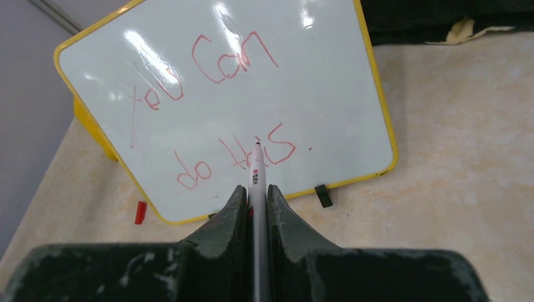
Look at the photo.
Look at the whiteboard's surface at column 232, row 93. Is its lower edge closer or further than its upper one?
further

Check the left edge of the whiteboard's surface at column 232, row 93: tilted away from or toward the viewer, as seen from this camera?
away

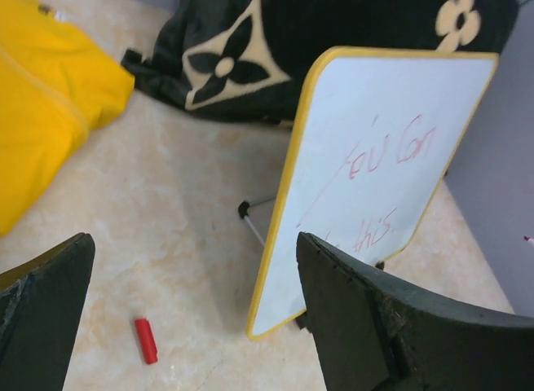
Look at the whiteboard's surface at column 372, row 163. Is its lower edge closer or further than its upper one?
further

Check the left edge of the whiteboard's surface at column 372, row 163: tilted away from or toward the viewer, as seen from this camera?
toward

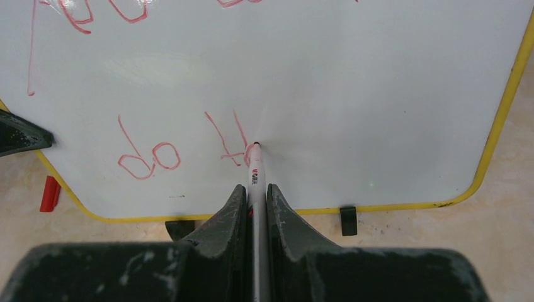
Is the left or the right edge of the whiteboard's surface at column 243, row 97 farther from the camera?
left

